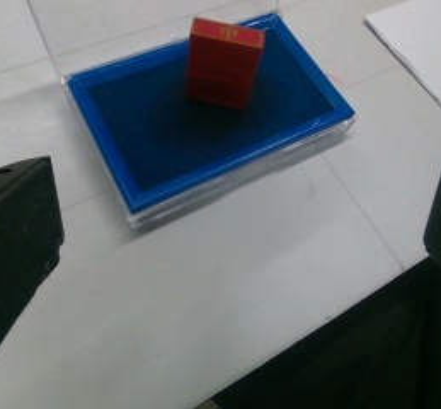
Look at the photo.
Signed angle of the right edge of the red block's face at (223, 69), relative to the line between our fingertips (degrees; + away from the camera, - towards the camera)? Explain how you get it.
Normal (right, down, forward): [-0.14, 0.90, -0.41]
Line between the fingertips: [1.00, 0.00, 0.01]
Result: -8

